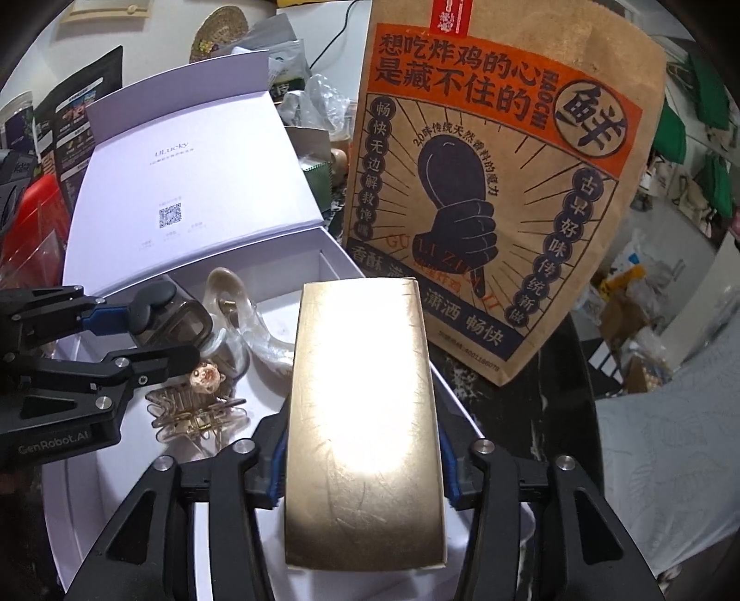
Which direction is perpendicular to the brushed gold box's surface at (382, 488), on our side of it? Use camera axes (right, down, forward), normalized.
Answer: [-0.01, -0.62, -0.78]
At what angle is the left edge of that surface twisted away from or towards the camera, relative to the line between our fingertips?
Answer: Away by 2°
